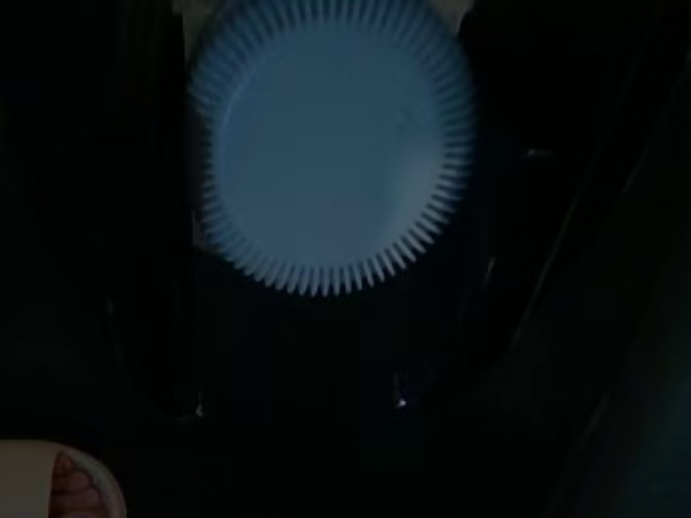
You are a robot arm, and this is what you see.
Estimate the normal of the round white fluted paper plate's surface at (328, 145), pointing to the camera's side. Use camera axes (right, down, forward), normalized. x=0.05, y=0.35, z=-0.93
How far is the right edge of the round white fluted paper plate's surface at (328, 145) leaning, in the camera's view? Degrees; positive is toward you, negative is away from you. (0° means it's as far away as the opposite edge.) -2
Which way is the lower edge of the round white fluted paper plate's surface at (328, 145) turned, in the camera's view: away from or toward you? away
